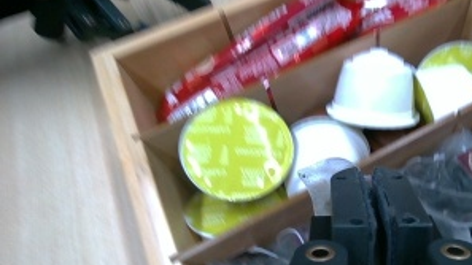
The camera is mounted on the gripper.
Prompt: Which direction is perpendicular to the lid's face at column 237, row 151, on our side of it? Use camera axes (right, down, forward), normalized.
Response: [-0.06, -0.43, -0.90]

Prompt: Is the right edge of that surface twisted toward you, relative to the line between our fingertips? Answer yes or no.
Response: No

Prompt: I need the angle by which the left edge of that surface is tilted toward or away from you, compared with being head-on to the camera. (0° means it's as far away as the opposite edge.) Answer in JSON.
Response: {"direction": "away", "degrees": 3}

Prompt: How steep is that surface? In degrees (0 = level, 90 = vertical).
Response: 19°

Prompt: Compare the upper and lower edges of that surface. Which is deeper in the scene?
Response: The upper edge

